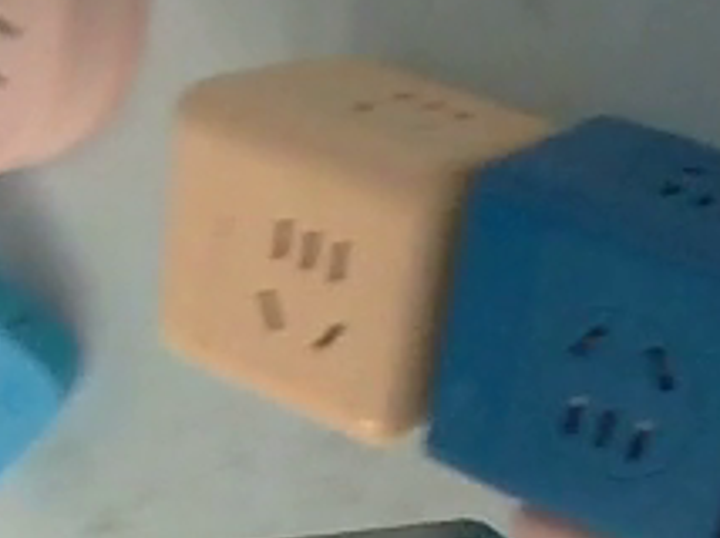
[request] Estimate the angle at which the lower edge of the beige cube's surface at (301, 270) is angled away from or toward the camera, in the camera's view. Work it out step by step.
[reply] Normal (right, down, forward): [-0.53, 0.22, -0.82]
Result: 15 degrees away
